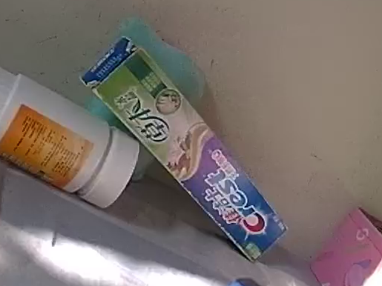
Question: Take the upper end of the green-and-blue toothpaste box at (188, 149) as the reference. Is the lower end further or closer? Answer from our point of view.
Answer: further

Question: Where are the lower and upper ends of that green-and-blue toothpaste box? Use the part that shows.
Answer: (270, 247) and (103, 52)

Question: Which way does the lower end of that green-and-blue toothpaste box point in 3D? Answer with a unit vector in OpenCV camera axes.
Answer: (0.54, 0.63, 0.56)

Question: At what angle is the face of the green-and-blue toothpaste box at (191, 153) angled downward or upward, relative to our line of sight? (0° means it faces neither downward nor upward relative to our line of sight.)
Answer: 25 deg down

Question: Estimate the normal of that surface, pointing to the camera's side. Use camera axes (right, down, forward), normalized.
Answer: (0.43, 0.37, -0.82)

